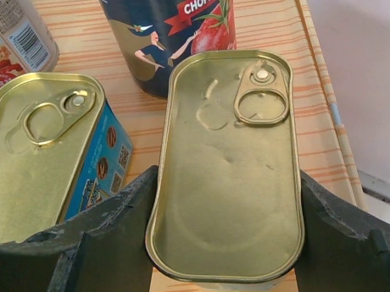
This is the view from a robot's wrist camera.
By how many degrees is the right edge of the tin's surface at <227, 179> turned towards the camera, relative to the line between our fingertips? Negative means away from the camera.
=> 7
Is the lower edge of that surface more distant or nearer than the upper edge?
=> nearer
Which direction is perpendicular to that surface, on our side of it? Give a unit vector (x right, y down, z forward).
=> [-0.20, -0.49, -0.85]
